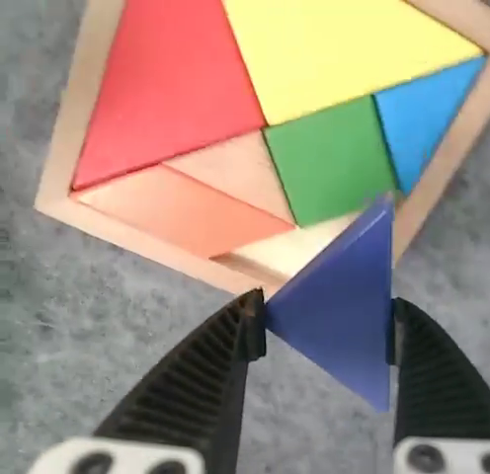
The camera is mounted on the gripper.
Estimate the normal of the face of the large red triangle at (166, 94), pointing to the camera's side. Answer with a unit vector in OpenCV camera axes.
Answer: [-0.20, 0.38, -0.91]
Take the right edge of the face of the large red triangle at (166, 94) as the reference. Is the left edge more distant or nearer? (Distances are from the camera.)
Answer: More distant.
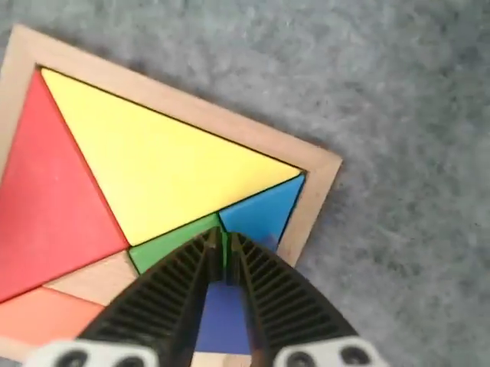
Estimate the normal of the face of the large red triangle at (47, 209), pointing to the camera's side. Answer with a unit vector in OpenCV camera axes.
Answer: [0.01, 0.18, -0.98]
